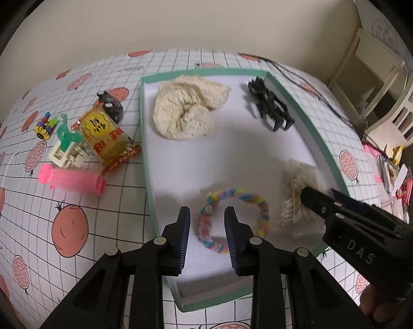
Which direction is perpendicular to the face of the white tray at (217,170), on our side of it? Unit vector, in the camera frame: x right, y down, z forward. [0.10, -0.46, -0.88]
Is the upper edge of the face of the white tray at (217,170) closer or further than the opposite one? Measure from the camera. Further
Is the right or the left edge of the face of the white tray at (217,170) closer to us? Left
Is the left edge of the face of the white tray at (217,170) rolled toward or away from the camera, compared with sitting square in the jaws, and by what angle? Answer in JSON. {"direction": "toward", "degrees": 5}
